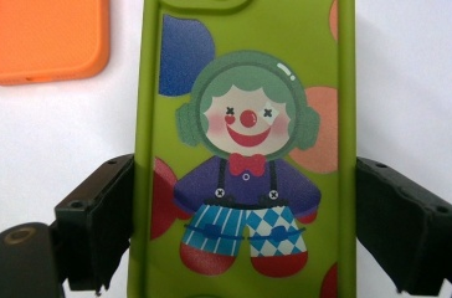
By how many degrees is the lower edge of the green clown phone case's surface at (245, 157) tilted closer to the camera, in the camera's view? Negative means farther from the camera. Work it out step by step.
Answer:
Normal (right, down, forward): (0.02, -0.09, -1.00)
Result: 4
